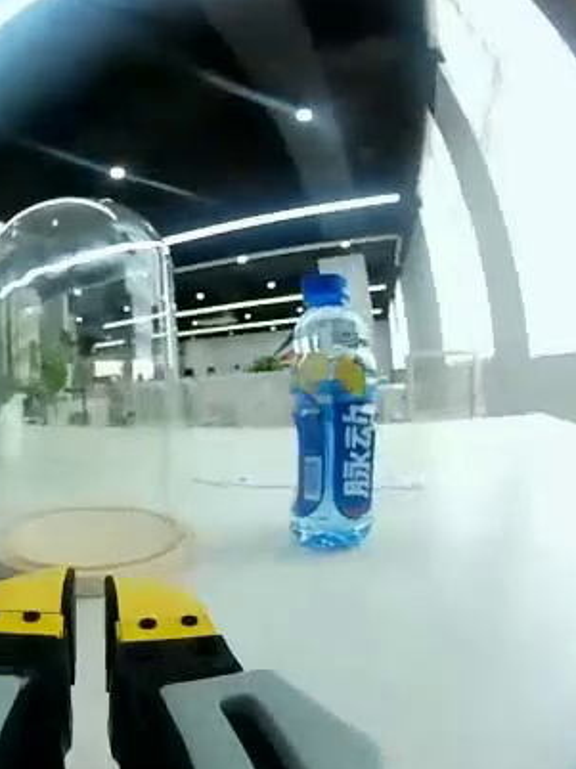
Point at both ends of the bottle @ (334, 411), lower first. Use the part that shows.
(326, 549) and (323, 273)
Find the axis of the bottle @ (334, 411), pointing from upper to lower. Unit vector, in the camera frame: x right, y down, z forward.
x=0.04, y=1.00, z=-0.02
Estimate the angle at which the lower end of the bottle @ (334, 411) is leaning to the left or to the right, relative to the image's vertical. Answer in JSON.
{"direction": "right", "degrees": 1}
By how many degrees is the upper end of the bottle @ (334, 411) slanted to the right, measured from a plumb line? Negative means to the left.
1
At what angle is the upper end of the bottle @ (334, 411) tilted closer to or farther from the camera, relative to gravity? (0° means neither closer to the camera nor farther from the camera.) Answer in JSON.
{"direction": "farther", "degrees": 1}
